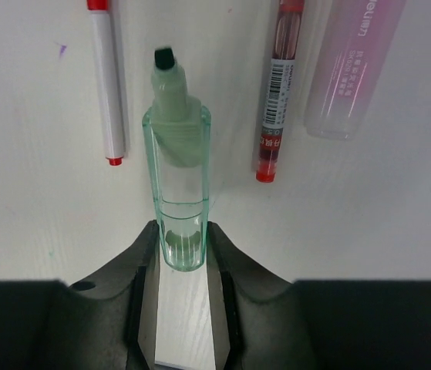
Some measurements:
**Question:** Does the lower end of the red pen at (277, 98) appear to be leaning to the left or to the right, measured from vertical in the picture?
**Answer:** to the left

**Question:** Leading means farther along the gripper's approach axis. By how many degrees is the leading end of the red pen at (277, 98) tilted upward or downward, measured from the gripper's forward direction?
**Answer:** 68° upward

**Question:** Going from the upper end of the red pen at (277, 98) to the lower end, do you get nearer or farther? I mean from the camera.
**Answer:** farther

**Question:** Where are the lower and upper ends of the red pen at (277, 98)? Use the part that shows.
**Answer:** (264, 182) and (291, 0)

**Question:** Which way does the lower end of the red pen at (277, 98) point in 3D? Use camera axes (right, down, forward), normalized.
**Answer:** [-0.06, 0.89, 0.45]

